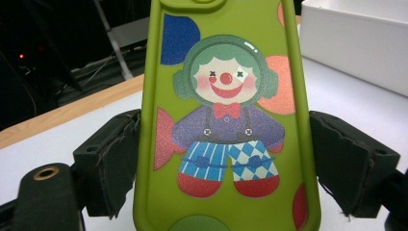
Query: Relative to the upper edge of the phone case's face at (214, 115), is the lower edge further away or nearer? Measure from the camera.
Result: nearer
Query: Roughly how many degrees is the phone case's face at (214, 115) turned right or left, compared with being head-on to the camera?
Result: 3 degrees right
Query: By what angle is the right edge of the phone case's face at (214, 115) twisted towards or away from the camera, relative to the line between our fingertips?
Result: 1 degree away
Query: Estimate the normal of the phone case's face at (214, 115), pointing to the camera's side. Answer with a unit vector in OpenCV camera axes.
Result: (0.01, -0.24, -0.97)
